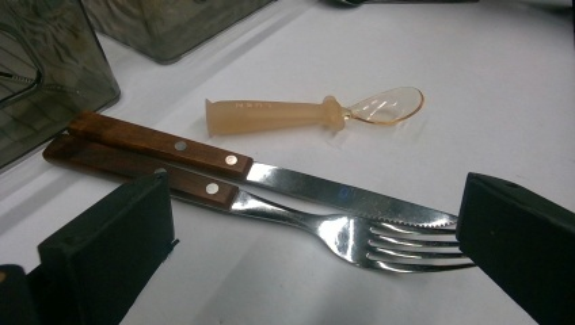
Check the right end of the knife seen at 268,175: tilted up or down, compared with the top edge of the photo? down
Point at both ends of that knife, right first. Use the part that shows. 454,228 and 70,120
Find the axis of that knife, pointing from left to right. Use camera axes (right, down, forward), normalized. x=0.96, y=0.27, z=-0.03
